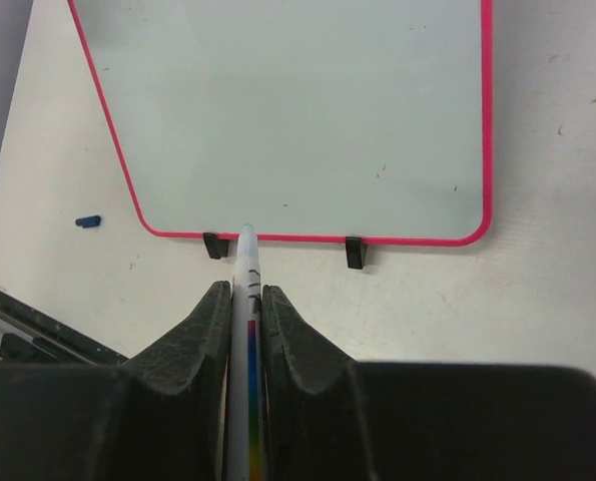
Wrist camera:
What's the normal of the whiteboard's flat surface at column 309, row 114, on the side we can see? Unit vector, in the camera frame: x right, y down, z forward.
(-0.41, 0.44, -0.80)
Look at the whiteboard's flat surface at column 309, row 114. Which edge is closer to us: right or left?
Right.
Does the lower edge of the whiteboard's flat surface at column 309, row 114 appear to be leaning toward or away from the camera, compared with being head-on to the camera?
Away.
